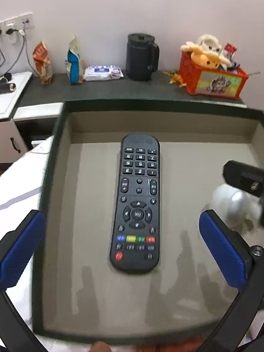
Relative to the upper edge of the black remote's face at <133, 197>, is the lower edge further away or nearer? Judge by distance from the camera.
nearer
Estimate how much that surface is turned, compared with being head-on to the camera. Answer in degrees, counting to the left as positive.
-5
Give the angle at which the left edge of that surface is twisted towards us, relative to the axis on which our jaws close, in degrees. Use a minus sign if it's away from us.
0
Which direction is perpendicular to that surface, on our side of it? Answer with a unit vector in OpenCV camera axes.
x=0.07, y=-0.44, z=-0.89
